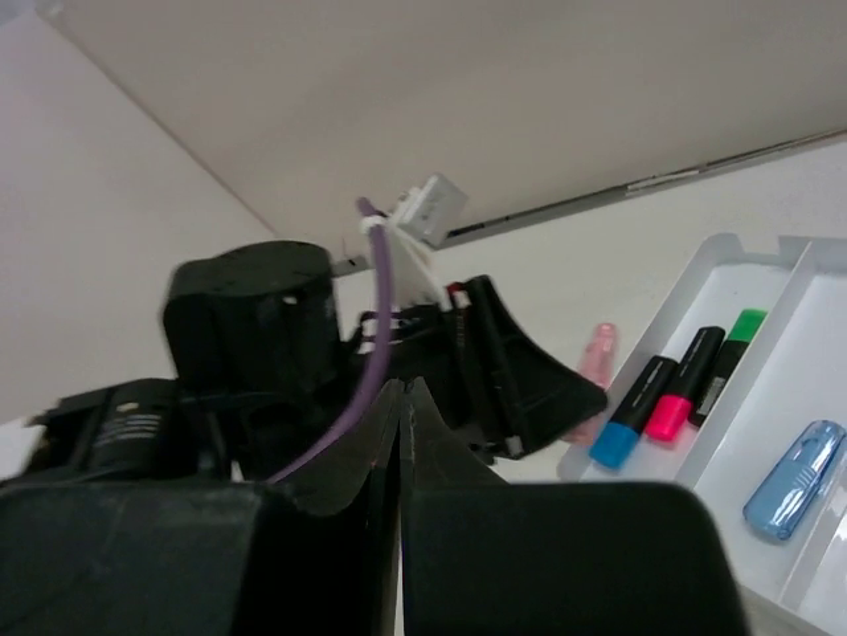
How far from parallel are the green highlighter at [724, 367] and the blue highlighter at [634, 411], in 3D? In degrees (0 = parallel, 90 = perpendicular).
2 degrees
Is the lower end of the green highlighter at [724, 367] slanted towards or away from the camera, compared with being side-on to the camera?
towards the camera
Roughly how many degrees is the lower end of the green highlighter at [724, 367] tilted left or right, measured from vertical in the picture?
27 degrees left
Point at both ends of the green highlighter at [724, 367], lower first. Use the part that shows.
[694, 424] and [754, 307]
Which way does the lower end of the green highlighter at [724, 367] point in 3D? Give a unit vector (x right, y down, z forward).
[-0.57, 0.77, -0.27]
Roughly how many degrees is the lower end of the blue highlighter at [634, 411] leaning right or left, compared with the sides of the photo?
31 degrees left
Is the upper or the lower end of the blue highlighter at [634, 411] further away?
the upper end
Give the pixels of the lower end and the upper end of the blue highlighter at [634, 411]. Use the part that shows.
[602, 465] and [666, 357]
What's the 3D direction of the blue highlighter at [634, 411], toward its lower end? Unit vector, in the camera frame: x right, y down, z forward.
[-0.59, 0.75, -0.29]
